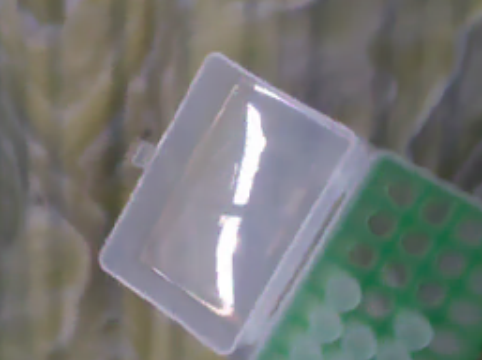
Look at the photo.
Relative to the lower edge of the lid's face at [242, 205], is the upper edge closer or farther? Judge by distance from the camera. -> closer
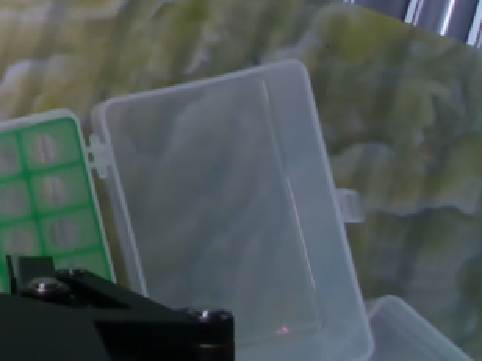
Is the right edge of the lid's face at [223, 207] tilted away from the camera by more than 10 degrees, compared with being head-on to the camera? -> yes
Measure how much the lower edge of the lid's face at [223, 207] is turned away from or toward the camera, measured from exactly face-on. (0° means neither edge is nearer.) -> away from the camera by 7 degrees
